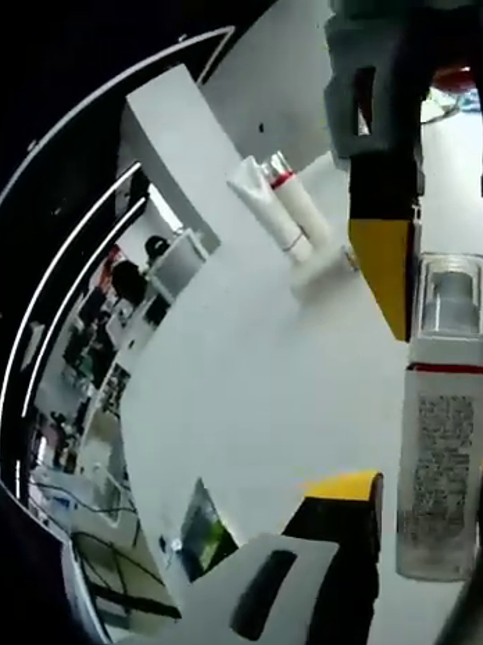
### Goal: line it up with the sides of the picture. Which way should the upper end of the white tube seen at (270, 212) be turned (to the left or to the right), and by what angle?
turn it 37 degrees right

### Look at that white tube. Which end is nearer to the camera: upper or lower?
upper

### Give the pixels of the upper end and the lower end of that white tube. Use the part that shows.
(235, 165) and (307, 259)

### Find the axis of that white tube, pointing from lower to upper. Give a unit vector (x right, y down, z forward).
x=-0.73, y=-0.61, z=-0.32

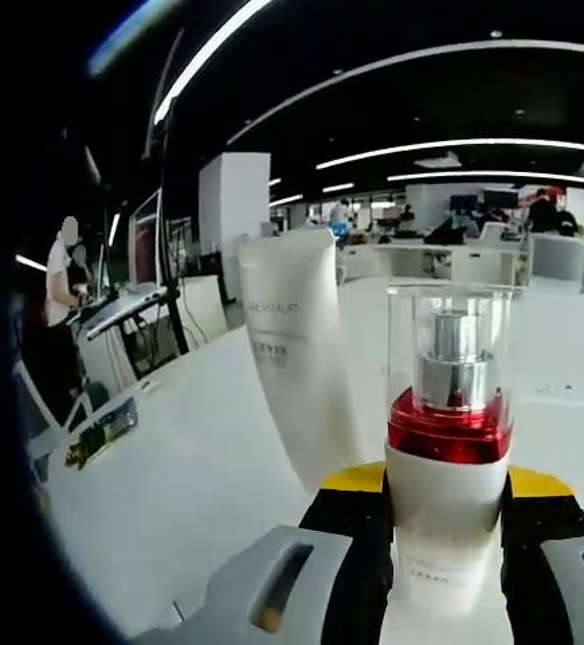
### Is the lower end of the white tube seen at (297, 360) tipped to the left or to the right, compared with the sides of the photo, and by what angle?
14 degrees right

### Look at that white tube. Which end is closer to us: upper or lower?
upper

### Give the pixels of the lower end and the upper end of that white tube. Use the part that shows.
(337, 482) and (277, 233)

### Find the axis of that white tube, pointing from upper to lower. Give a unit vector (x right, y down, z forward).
x=0.20, y=0.97, z=0.15

